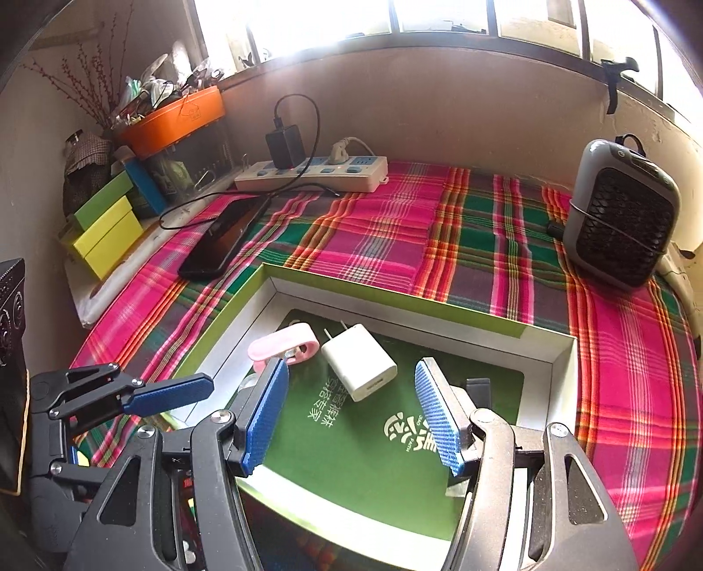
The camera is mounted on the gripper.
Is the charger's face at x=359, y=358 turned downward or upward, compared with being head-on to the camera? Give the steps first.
Normal (right, down, forward): (-0.16, -0.68, -0.72)
Result: up
